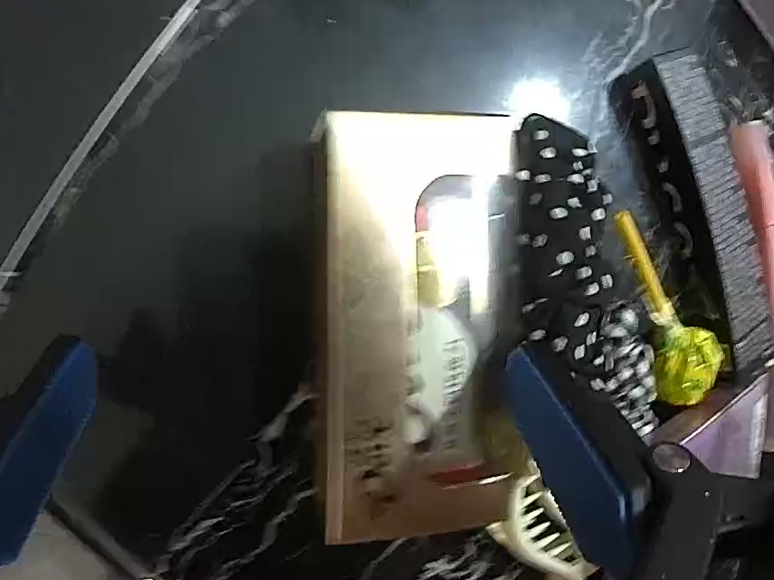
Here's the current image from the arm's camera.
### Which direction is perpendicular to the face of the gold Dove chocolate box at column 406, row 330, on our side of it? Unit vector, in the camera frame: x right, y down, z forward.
x=0.24, y=0.04, z=-0.97

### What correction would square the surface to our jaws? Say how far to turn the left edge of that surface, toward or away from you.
Turn it away from me by 4°

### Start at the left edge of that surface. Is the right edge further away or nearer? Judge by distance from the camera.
Further away

